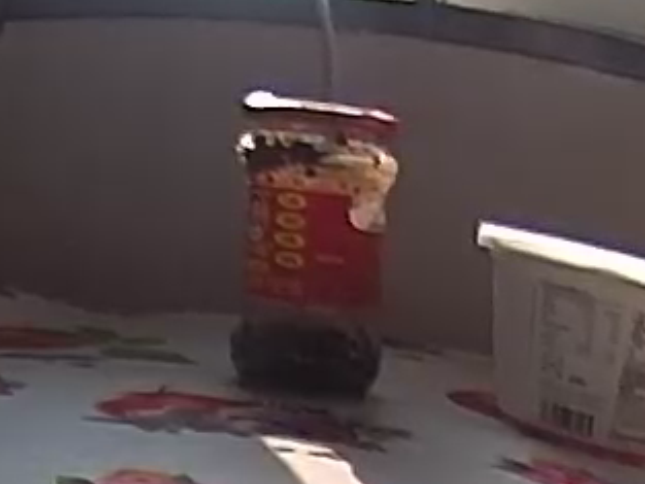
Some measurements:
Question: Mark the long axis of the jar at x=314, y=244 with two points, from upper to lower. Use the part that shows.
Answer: x=315, y=95 and x=310, y=396

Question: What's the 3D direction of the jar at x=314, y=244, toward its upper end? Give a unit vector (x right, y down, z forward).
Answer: x=0.05, y=-0.99, z=-0.08

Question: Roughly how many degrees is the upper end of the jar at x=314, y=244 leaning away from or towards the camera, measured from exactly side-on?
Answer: 5° towards the camera

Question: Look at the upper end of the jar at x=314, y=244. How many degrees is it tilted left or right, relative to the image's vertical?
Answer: 1° right

